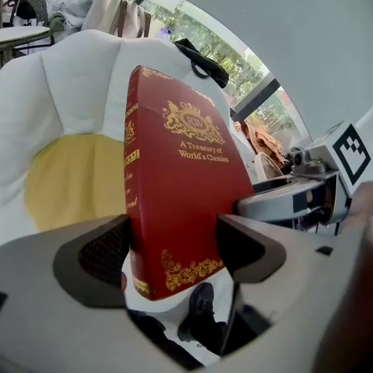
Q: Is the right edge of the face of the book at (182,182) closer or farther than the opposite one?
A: farther
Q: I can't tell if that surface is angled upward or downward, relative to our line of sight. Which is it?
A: up
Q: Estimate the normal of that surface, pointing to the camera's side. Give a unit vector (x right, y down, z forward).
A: (0.58, -0.26, -0.77)
